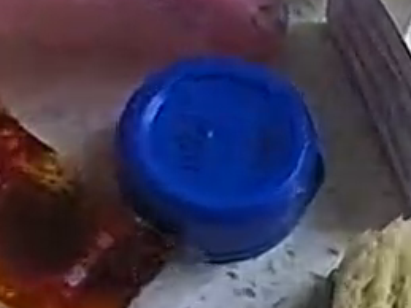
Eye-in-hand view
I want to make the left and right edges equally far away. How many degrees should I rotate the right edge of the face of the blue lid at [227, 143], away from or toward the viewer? Turn it 1° toward the viewer
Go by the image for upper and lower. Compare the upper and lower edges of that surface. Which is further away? Upper
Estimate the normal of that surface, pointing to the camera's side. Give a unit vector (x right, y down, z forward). (0.00, -0.51, -0.86)
